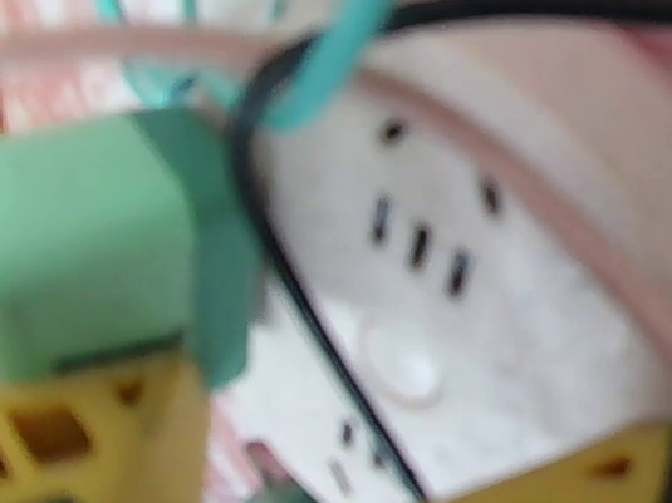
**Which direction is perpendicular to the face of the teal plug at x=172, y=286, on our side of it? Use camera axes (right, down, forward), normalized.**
(0.62, 0.49, -0.61)

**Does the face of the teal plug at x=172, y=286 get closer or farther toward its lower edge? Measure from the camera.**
farther

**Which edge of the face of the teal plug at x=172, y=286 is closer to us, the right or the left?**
the left edge

